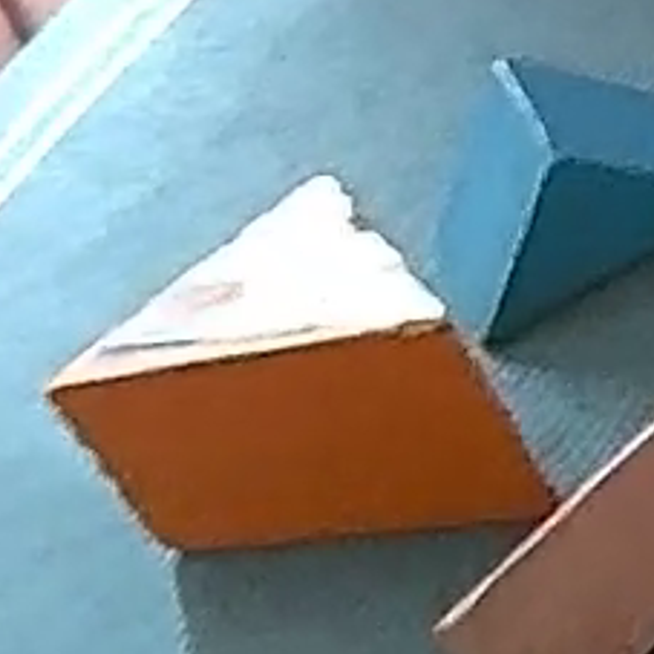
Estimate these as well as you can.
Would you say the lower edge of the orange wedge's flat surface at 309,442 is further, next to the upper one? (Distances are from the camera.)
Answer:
yes
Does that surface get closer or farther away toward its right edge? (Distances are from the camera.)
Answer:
closer
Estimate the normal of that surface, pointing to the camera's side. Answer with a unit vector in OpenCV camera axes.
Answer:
x=-0.38, y=0.67, z=-0.64
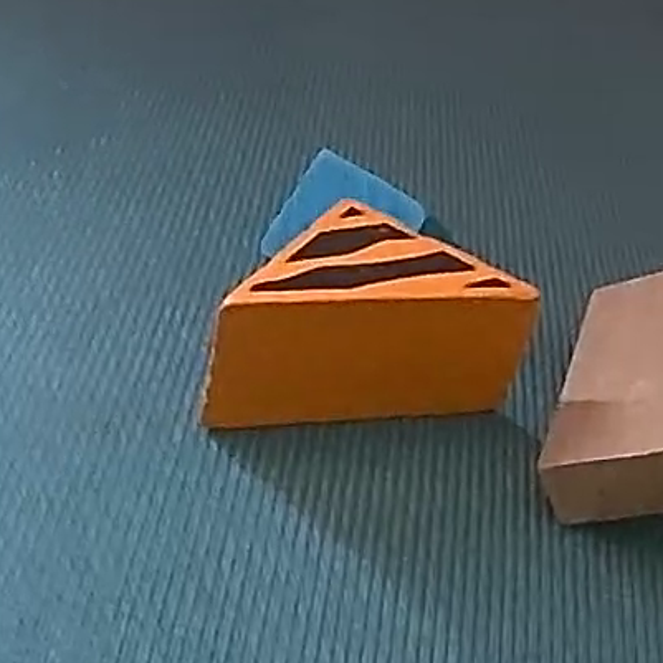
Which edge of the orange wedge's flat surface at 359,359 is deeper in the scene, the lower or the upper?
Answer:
the lower edge
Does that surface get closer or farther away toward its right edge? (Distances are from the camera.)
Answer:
farther away
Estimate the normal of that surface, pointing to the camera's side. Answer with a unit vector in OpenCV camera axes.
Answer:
x=0.26, y=0.64, z=-0.73
